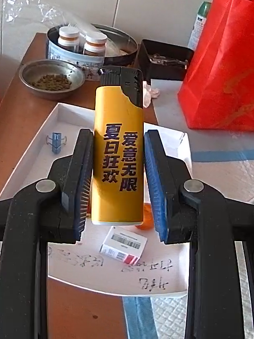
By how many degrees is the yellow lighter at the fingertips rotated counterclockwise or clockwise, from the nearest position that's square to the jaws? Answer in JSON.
{"direction": "clockwise", "degrees": 1}

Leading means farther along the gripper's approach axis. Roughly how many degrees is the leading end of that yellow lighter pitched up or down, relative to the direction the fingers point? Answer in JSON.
{"direction": "up", "degrees": 50}

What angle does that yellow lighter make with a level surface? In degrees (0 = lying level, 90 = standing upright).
35 deg.

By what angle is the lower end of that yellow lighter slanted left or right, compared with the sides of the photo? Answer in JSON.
{"direction": "none", "degrees": 0}

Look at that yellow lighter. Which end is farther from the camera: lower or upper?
Upper.

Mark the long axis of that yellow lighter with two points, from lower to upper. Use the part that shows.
(117, 224) and (119, 66)

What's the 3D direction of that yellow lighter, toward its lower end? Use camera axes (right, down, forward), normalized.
x=0.00, y=1.00, z=-0.08

